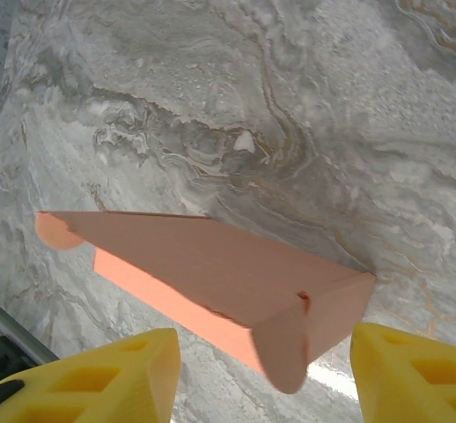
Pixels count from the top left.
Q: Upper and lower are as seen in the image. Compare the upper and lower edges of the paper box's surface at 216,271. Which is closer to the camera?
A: Lower.
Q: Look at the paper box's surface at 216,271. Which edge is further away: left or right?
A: Right.
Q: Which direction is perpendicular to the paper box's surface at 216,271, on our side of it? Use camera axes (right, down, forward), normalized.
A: x=0.21, y=-0.97, z=-0.13
